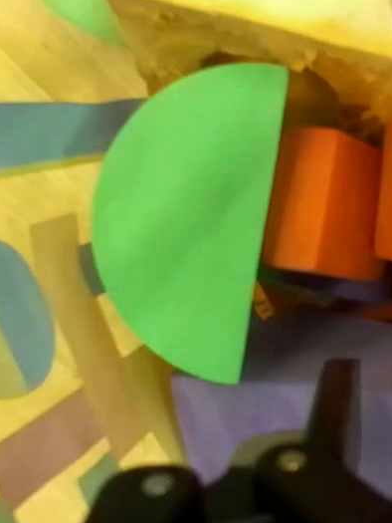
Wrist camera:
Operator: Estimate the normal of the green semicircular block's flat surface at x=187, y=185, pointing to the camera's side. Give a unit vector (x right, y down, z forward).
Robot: x=-0.27, y=-0.04, z=-0.96
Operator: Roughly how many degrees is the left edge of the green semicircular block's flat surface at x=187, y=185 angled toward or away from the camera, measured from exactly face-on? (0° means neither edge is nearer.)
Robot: 16° away from the camera
